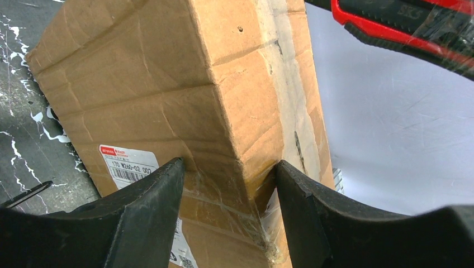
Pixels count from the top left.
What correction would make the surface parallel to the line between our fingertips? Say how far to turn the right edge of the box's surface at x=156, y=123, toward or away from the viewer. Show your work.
Normal (right, down, forward): [-0.54, 0.41, -0.74]
Line between the fingertips: [1.00, 0.00, 0.02]
Result: Turn it away from the viewer by 33°.
